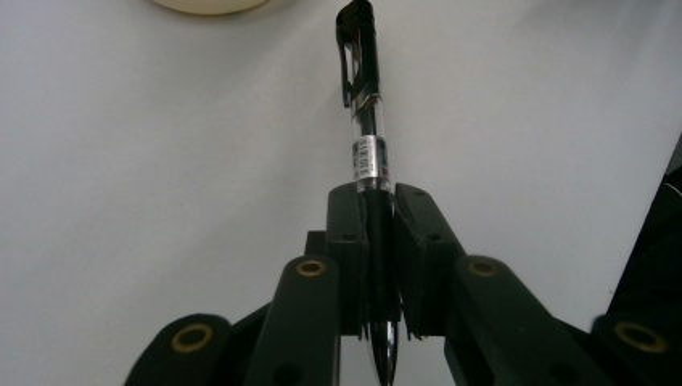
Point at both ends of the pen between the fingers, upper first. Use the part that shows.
(358, 0) and (389, 385)
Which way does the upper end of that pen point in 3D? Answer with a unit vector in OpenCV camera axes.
x=-0.05, y=-0.95, z=0.32
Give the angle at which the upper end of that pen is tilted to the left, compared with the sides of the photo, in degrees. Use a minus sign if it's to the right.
5
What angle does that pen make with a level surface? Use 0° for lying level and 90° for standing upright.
0°.
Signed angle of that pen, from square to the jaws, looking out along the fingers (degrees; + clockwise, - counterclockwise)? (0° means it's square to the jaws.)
-3
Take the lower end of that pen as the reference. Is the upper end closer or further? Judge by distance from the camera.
Further.
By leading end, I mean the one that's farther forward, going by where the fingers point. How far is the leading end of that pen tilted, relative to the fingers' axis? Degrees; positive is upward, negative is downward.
54
